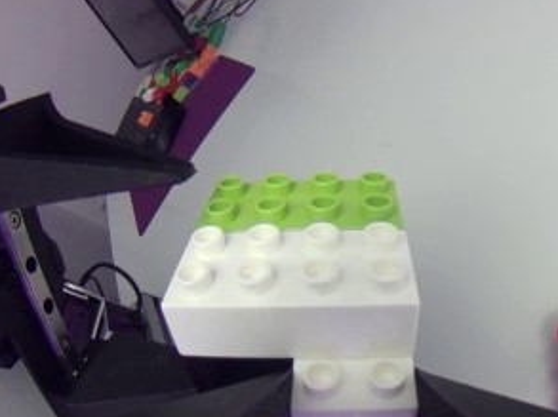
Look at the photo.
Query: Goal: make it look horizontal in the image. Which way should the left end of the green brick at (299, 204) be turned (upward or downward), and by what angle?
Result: Turn it upward by 3 degrees.
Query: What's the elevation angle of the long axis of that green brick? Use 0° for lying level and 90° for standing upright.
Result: 41 degrees.
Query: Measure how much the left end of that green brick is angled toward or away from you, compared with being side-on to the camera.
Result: Away from me by 1 degree.
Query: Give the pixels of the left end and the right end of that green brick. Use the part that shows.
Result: (198, 210) and (400, 201)
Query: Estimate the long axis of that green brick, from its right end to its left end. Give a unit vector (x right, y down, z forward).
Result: x=-1.00, y=0.05, z=0.06
